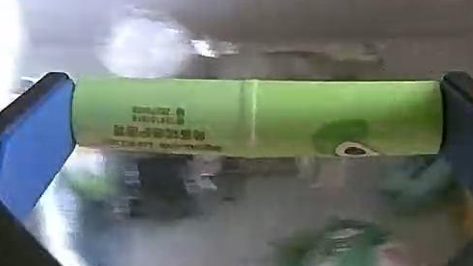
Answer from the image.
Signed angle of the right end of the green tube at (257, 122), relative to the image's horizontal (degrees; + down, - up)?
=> 2
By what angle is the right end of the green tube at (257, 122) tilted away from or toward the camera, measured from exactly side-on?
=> 1 degree toward the camera
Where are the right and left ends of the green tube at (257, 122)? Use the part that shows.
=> (442, 123) and (71, 112)
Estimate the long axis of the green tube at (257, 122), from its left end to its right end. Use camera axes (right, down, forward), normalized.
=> x=1.00, y=0.03, z=-0.05
